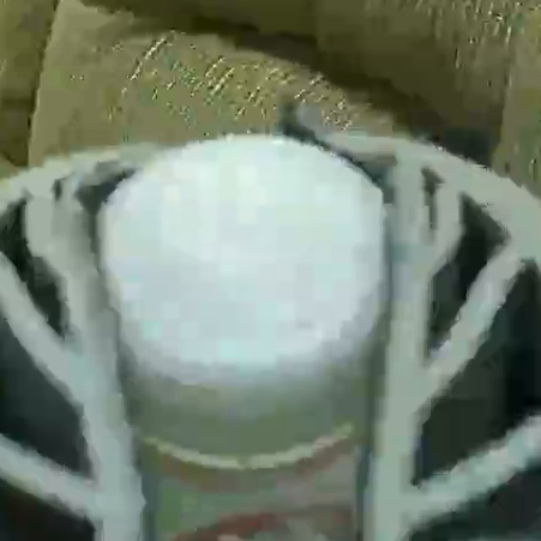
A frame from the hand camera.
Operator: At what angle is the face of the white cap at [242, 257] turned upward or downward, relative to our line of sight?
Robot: upward by 30°
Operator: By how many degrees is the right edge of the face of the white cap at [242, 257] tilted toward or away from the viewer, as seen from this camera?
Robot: away from the viewer by 1°
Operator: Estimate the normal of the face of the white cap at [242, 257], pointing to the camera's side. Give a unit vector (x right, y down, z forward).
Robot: x=0.04, y=-0.49, z=-0.87
